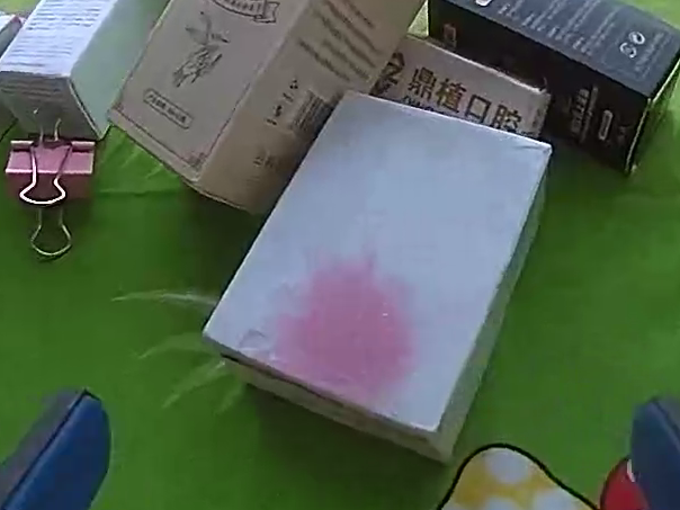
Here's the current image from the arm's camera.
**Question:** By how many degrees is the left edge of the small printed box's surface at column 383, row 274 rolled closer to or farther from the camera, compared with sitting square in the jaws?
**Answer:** 7° farther

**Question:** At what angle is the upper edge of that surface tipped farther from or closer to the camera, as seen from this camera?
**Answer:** 25° farther

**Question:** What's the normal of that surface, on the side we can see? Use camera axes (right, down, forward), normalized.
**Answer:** (-0.16, -0.45, -0.88)

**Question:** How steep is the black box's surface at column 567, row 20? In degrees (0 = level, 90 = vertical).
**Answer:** 1°

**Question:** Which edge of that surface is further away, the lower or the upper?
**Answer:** upper

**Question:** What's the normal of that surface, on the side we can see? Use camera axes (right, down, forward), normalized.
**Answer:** (-0.12, -0.47, -0.87)

